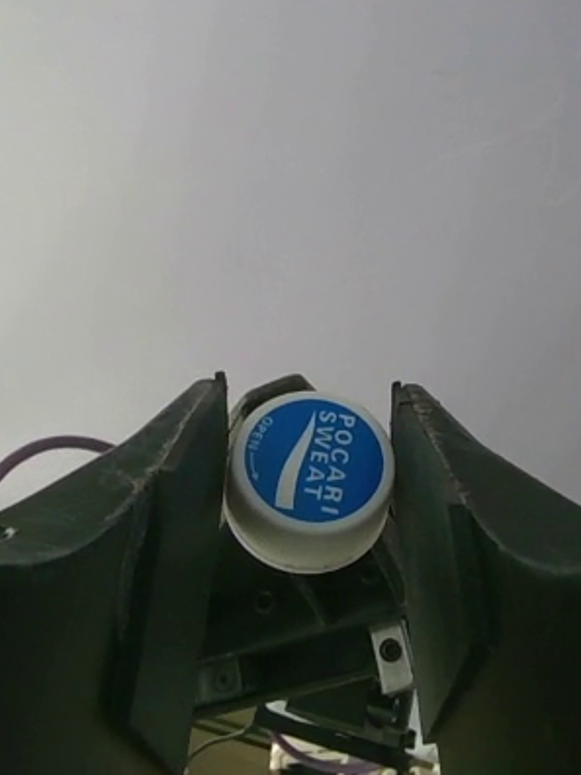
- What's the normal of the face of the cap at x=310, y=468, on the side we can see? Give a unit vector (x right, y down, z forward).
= x=-0.07, y=-0.59, z=-0.80
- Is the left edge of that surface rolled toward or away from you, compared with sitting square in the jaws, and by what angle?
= Away by 3 deg
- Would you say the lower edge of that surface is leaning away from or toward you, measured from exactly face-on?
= Toward
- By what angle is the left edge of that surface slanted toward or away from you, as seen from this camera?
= Away by 3 deg
